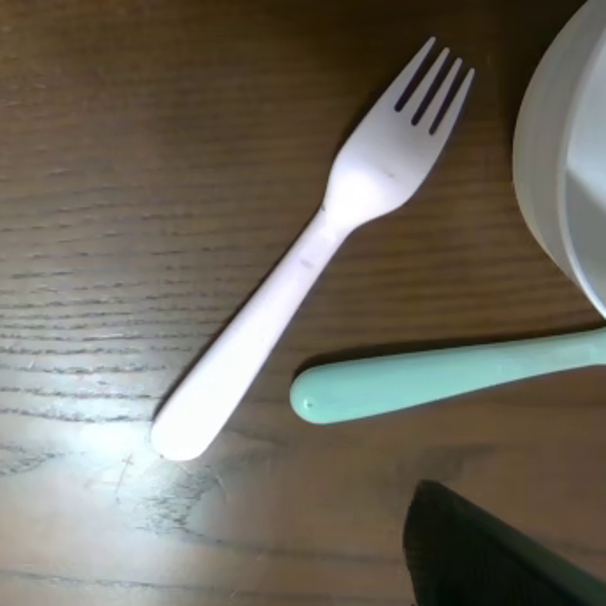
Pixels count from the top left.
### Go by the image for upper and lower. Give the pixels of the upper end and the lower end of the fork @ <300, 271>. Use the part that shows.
<463, 57> and <160, 453>

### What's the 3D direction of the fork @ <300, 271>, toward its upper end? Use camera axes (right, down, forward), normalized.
(0.59, -0.78, -0.22)

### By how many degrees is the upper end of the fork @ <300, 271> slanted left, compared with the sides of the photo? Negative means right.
-37

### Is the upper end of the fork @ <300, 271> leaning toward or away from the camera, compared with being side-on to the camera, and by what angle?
Toward by 12°

